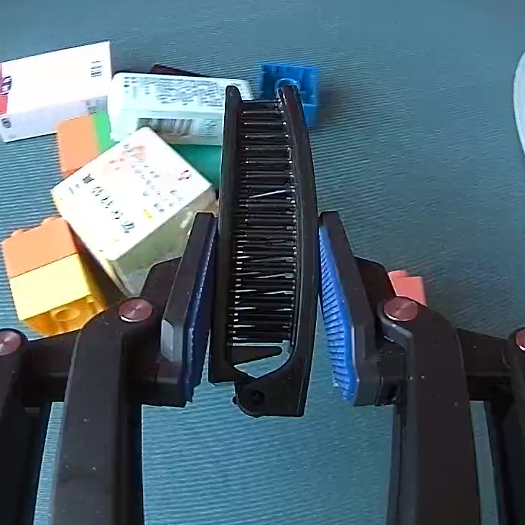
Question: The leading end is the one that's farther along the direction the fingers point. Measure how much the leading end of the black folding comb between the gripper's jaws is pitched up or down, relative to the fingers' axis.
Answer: Up by 38 degrees.

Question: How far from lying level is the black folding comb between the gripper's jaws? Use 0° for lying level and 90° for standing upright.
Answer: 7 degrees.

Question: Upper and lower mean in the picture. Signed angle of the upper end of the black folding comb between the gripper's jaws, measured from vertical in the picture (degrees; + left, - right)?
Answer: -1

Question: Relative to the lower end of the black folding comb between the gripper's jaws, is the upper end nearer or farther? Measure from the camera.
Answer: Farther.

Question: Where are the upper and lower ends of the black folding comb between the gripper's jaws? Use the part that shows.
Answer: 268,86 and 263,417

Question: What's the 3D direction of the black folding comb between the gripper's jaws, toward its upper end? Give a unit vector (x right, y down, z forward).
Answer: (0.02, -0.96, 0.29)

